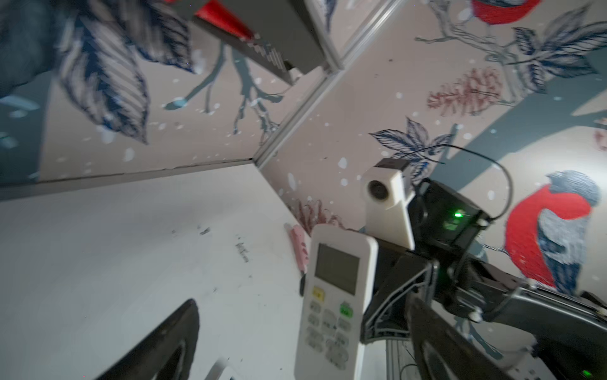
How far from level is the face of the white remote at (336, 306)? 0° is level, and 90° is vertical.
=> 85 degrees
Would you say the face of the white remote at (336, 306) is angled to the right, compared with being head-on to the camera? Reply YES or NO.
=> NO
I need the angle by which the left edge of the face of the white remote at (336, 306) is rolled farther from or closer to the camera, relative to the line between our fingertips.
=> Farther by 39 degrees
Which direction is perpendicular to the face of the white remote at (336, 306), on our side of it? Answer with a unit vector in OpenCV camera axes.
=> [-0.62, -0.06, -0.78]
